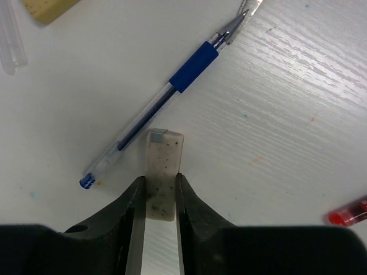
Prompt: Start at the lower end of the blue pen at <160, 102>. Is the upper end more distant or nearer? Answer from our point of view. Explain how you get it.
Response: Ends: upper <248, 9>; lower <81, 186>
Axis, lower to upper (right, down, forward): [0.70, -0.69, -0.18]
Result: nearer

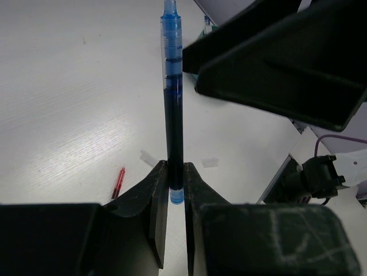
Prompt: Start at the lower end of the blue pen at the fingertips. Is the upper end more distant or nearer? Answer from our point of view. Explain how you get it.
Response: Ends: upper <171, 0>; lower <176, 203>
Axis, lower to upper (right, down, forward): [0.00, -0.86, -0.51]
Result: nearer

